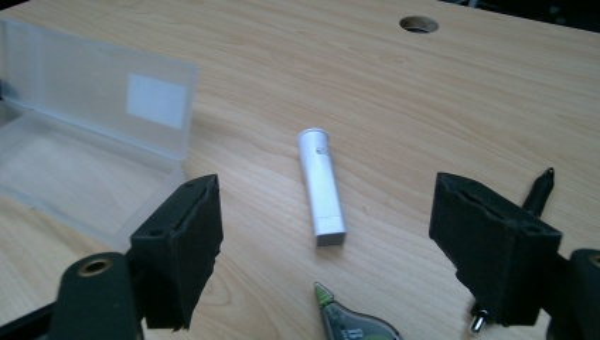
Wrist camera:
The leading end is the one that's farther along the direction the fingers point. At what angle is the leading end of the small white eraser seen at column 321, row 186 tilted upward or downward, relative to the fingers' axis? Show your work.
Ends: upper column 309, row 129; lower column 333, row 245
Axis, lower to upper (right, down, forward): x=-0.13, y=-0.79, z=0.60
Fingers: x=-0.01, y=-0.31, z=0.95
Result: 35 degrees up.
